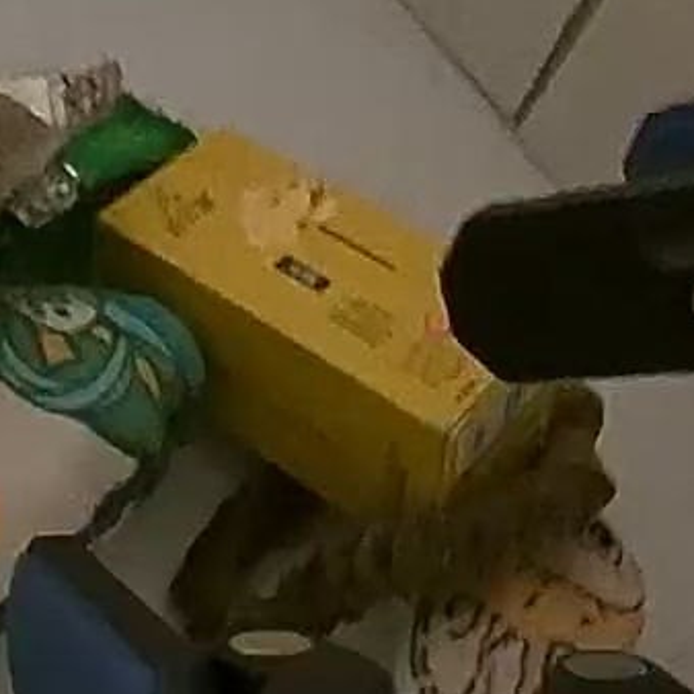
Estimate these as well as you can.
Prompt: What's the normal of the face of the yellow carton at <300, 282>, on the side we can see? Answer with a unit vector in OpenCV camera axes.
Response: (0.04, -0.70, -0.71)

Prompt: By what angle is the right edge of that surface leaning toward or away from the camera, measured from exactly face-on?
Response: away from the camera by 1 deg

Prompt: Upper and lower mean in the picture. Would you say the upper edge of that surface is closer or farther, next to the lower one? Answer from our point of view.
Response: farther

